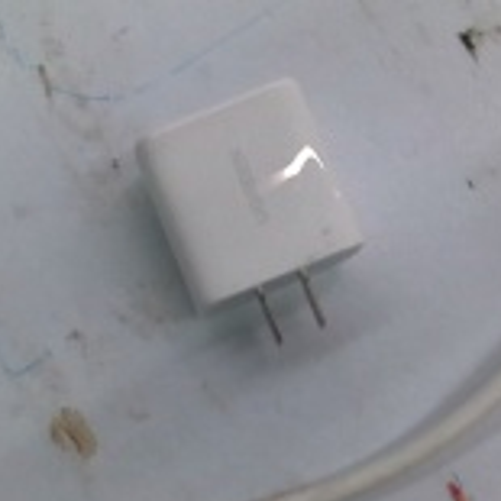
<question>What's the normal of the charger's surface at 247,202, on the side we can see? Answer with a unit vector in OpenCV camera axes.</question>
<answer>[0.05, -0.23, -0.97]</answer>
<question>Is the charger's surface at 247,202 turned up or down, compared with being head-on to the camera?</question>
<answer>Up</answer>
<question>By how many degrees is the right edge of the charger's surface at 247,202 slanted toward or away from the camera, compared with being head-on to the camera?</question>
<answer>2 deg away</answer>
